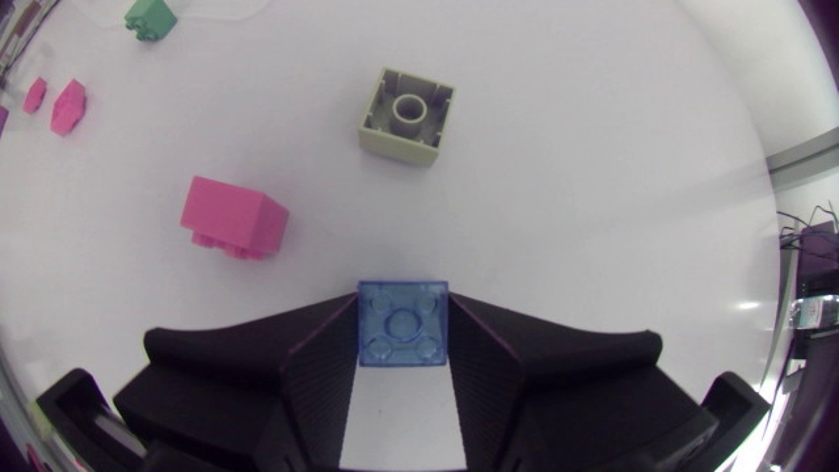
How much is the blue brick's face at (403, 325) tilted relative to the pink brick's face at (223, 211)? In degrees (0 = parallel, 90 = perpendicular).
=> 8°
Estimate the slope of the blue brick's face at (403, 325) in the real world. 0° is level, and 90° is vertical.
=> 7°
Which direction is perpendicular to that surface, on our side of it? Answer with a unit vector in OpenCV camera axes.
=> x=0.03, y=-0.13, z=-0.99
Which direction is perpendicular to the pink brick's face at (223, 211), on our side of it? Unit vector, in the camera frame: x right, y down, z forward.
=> x=0.16, y=-0.10, z=-0.98
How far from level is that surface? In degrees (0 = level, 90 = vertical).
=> 1°
